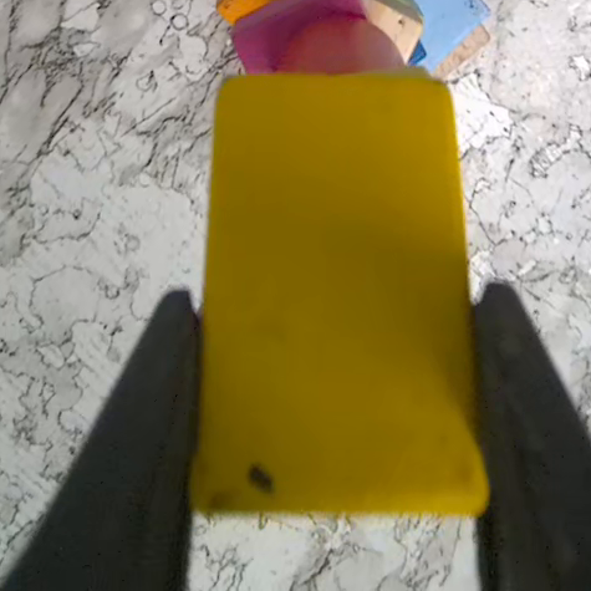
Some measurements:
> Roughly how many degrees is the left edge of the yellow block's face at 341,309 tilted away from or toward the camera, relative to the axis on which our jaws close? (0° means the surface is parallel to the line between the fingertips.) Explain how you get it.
Normal (right, down, forward): (-0.03, -0.18, -0.98)
Line between the fingertips: (1.00, 0.00, -0.02)
Result: 1 deg away.
